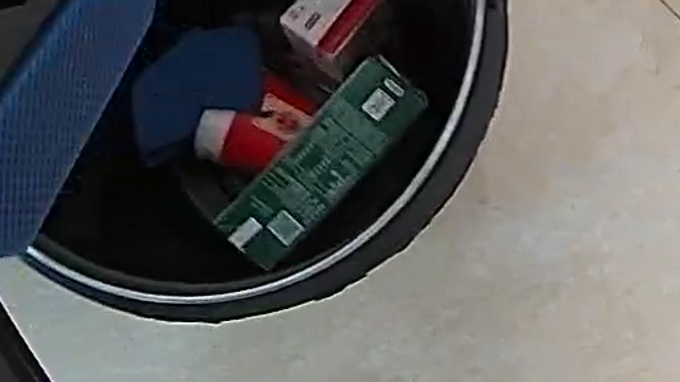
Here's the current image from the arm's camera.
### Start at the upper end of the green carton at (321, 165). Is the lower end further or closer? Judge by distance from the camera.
Further.

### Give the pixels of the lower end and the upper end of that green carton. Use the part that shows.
(238, 251) and (403, 75)

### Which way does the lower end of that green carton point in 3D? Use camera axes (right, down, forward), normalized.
[-0.64, 0.71, 0.30]

